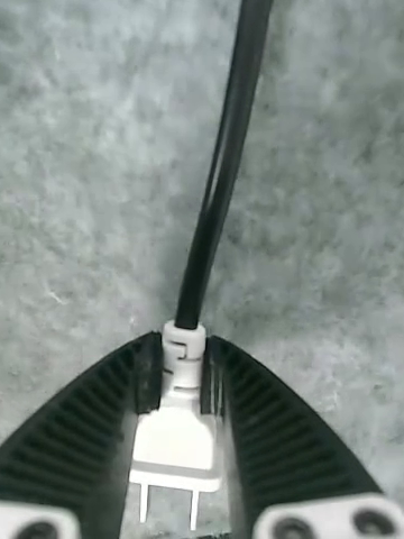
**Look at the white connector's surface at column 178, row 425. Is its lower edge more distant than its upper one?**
yes

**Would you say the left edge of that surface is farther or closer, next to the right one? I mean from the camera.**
farther

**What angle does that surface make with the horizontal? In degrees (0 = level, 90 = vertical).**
10°

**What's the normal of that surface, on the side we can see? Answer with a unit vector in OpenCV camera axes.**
[-0.10, 0.26, -0.96]

